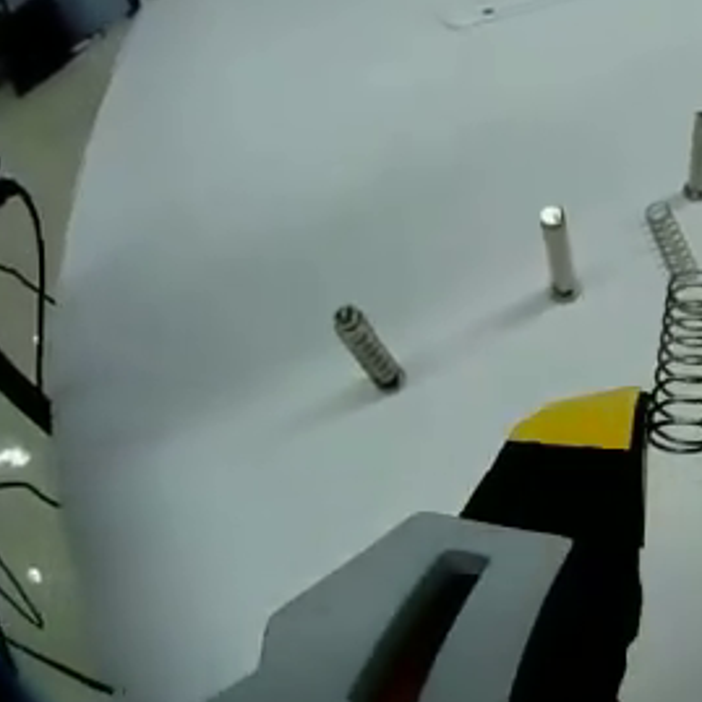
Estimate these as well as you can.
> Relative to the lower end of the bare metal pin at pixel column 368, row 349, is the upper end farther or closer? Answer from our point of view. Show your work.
Ends: upper column 340, row 308; lower column 397, row 388
Axis, lower to upper (right, down, forward): [-0.40, -0.51, -0.76]
Result: closer
